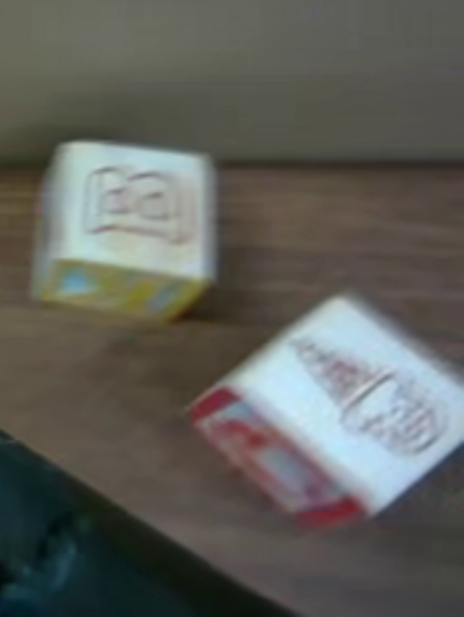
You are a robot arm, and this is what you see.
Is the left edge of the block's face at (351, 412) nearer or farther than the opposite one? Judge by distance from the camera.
nearer
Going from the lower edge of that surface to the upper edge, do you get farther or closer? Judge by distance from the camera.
farther
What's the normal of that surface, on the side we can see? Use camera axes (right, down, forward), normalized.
x=0.29, y=-0.32, z=-0.90
